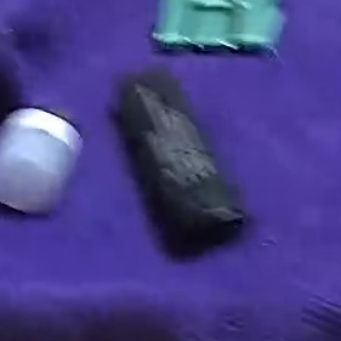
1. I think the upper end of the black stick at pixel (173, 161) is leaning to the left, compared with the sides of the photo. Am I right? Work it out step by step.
Ends: upper (140, 70); lower (208, 251)
Result: yep
